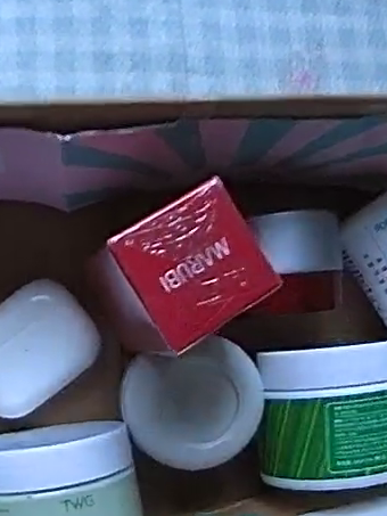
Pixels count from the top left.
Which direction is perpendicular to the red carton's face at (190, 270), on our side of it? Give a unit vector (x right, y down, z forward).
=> [0.22, -0.08, -0.97]
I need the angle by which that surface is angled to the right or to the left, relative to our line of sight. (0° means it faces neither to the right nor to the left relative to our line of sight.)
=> 13 deg right
